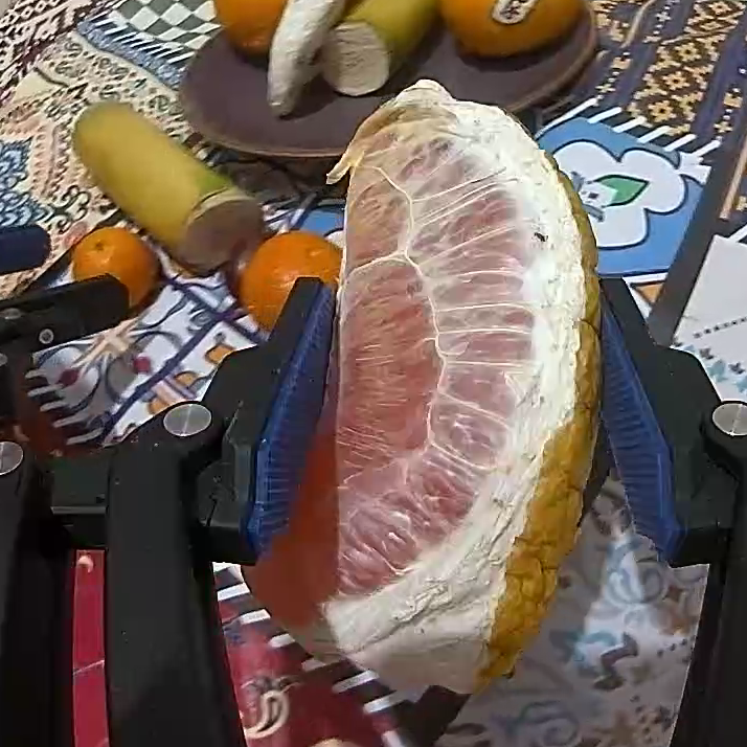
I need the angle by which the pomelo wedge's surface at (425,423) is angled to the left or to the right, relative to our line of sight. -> Left by 27 degrees
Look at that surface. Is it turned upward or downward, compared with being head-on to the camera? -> Up
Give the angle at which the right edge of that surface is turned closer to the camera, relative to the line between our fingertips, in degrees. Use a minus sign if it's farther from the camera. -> 24
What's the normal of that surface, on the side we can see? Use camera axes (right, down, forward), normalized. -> (-0.50, -0.30, -0.81)
